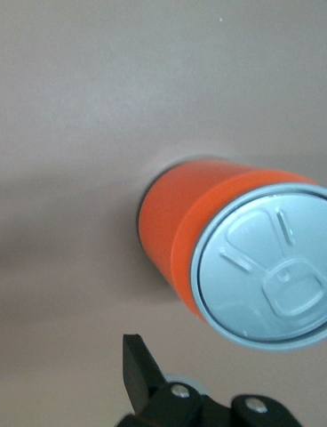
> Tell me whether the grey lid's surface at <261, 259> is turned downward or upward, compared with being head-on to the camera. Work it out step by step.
Normal (right, down, forward): (0.23, 0.21, -0.95)
Result: Down.
